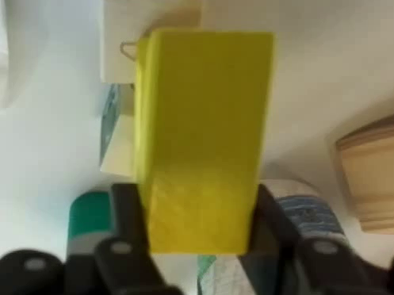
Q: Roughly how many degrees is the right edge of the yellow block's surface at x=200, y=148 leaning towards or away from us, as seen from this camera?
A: Away by 7°
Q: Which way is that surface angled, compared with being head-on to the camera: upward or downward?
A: Down
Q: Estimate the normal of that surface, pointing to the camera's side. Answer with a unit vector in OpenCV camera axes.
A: x=0.12, y=0.28, z=-0.95
